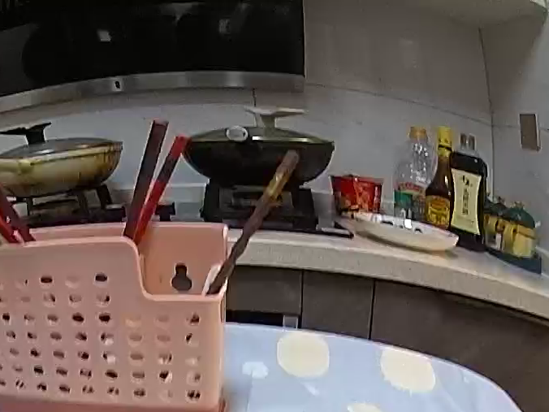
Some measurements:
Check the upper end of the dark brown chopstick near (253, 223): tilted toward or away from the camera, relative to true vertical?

Away

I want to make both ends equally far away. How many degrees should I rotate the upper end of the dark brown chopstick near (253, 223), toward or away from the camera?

Turn it 6 degrees toward the camera

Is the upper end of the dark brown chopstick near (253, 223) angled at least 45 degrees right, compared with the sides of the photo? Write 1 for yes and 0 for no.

0

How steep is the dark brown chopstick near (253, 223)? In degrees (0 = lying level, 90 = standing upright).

58 degrees

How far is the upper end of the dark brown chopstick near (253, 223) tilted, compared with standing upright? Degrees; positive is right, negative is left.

30

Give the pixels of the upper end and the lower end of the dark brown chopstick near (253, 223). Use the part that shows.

(295, 151) and (209, 296)

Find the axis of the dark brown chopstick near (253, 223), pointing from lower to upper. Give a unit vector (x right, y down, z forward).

[0.51, -0.85, 0.15]

